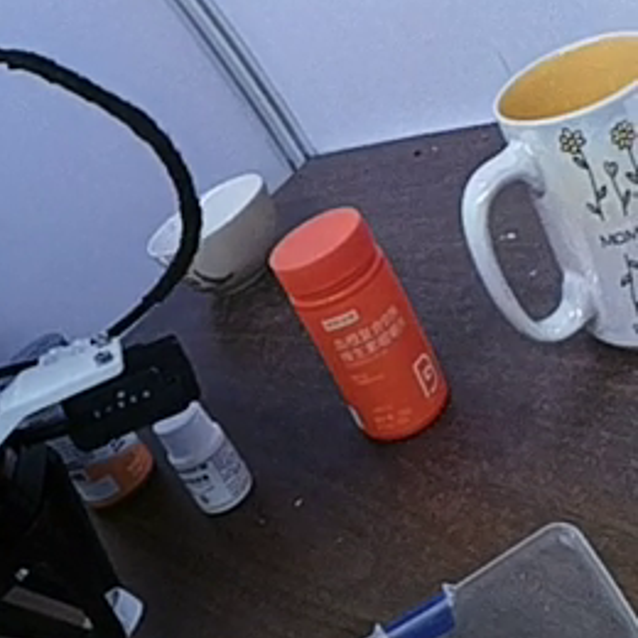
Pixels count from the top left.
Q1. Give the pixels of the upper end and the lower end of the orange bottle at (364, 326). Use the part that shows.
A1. (308, 221) and (413, 434)

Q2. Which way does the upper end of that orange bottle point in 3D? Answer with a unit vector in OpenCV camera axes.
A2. x=-0.44, y=-0.80, z=-0.41

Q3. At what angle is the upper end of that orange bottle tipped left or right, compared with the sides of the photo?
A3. 26° left.

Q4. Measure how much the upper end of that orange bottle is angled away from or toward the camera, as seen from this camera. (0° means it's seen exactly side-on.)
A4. 26° toward the camera.

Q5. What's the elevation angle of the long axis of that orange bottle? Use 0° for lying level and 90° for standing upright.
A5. 88°.

